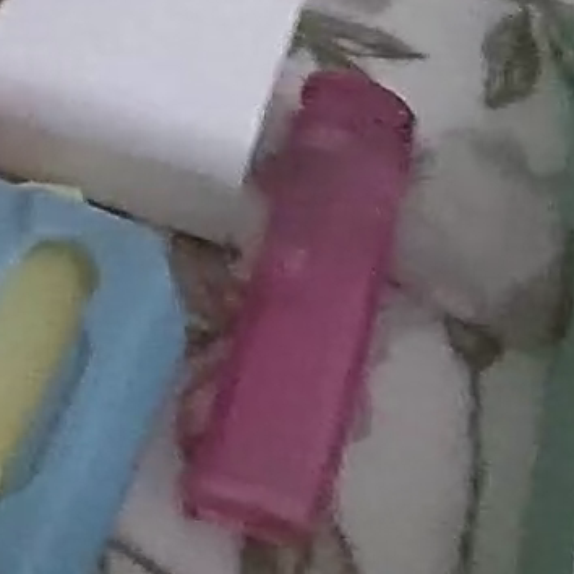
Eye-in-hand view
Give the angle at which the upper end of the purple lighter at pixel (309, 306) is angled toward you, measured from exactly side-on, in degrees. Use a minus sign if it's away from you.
-34
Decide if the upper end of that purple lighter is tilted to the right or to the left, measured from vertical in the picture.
to the right
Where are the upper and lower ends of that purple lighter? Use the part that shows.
(360, 74) and (246, 536)
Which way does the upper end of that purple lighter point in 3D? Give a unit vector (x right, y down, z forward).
[0.23, -0.81, 0.54]
